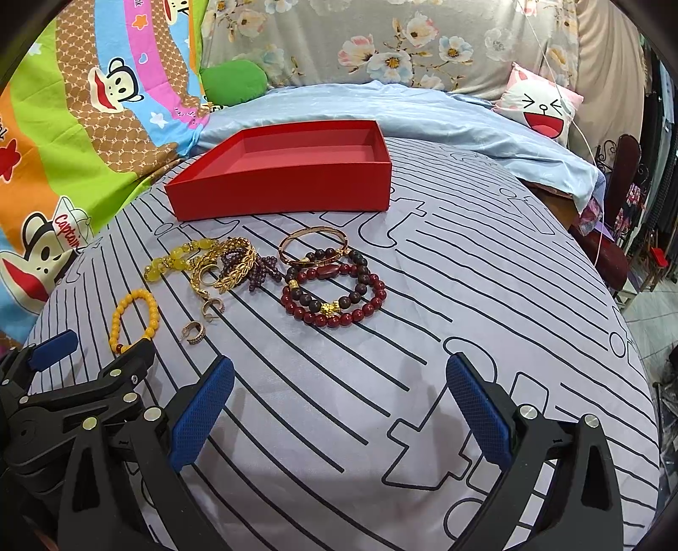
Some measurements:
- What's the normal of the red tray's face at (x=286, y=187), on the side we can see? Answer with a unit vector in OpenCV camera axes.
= x=-0.06, y=0.72, z=-0.69
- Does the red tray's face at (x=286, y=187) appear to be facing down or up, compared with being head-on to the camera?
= down
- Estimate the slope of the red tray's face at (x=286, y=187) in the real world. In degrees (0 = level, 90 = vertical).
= 88 deg
